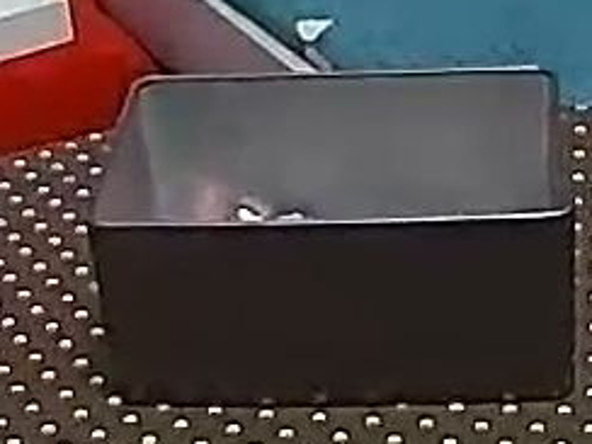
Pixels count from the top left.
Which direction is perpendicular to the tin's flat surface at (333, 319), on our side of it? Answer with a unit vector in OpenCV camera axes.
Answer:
[-0.08, 0.54, -0.84]
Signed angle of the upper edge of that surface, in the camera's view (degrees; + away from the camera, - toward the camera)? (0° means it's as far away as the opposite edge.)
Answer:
-36
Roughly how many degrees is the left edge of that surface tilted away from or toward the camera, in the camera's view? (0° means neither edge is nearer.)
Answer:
Away from the camera by 4 degrees
